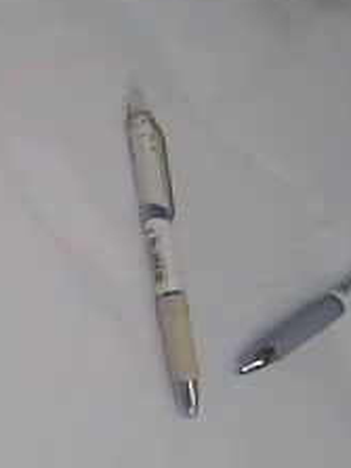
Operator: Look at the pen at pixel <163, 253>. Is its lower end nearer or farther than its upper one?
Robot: Nearer
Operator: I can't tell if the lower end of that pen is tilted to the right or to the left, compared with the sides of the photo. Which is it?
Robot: To the right
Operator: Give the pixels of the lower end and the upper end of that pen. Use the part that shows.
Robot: <189, 417> and <137, 85>
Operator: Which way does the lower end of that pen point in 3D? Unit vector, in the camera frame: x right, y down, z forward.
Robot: (0.17, 0.94, -0.31)
